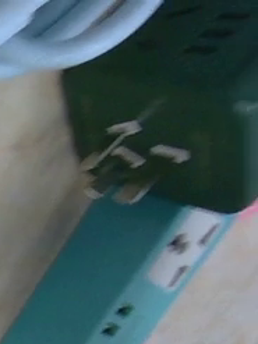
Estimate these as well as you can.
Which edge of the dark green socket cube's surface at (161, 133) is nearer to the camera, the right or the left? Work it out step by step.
Normal (right, down, forward): [-0.52, 0.62, -0.59]
Result: Right

